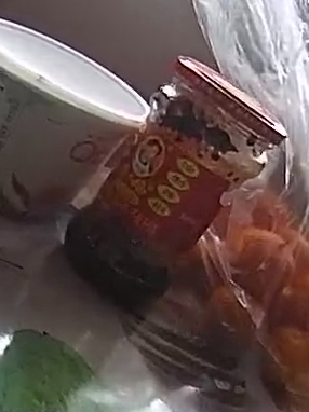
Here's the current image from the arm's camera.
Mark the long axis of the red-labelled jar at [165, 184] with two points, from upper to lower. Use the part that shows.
[233, 83] and [95, 287]

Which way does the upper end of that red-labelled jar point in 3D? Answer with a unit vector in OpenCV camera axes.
[0.54, -0.78, -0.30]

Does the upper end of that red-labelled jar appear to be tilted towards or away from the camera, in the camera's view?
Towards

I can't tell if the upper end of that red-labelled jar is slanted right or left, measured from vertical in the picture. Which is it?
Right

